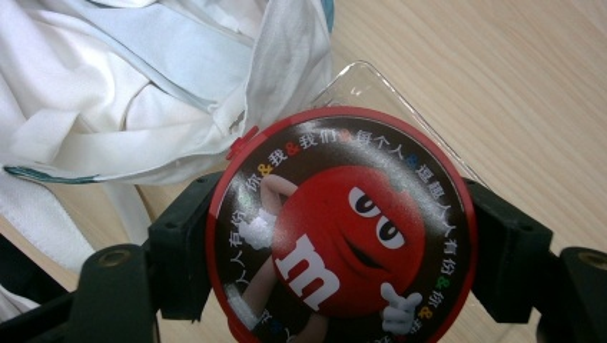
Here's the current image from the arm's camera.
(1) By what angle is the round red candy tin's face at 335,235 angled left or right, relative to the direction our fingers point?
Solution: left by 1 deg
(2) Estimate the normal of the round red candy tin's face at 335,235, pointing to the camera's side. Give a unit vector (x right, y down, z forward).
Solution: [0.00, 0.05, -1.00]
